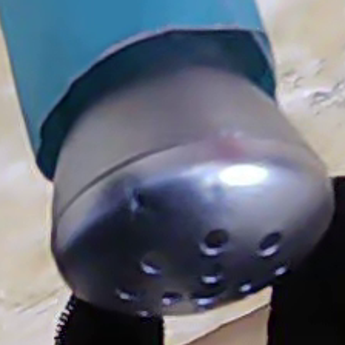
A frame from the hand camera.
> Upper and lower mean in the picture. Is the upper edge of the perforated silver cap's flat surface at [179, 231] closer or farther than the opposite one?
closer
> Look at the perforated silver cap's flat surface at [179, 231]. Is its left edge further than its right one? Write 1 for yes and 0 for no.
0
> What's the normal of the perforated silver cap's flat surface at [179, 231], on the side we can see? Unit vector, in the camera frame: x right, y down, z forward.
x=0.18, y=0.69, z=-0.70
